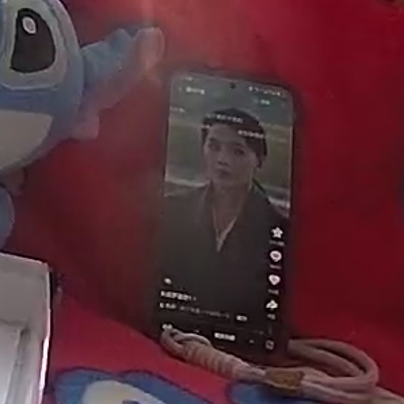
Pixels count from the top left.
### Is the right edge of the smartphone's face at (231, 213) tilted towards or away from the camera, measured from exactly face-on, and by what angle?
away from the camera by 10°

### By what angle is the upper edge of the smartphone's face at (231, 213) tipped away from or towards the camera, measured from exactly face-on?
away from the camera by 20°

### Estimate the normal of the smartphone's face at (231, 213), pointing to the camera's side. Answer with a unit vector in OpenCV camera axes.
[0.14, -0.34, -0.93]

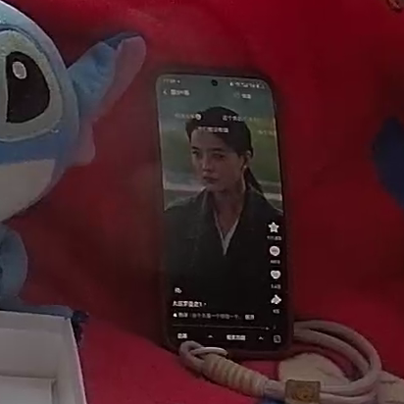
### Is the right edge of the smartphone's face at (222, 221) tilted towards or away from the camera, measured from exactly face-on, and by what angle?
away from the camera by 12°

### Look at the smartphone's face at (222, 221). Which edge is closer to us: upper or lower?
the lower edge

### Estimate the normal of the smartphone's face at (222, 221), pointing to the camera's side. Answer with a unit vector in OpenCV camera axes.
[0.18, -0.20, -0.96]

